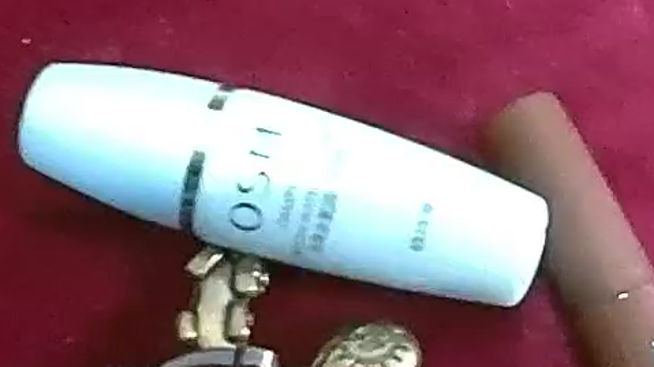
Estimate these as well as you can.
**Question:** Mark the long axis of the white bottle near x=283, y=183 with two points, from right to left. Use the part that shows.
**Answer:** x=543, y=260 and x=21, y=110

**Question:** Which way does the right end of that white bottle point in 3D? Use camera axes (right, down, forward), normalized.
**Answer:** (0.96, 0.28, 0.00)

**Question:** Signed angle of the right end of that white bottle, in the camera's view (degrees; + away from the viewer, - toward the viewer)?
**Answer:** -3

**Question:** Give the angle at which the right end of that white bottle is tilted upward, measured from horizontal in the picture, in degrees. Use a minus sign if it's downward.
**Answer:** -16

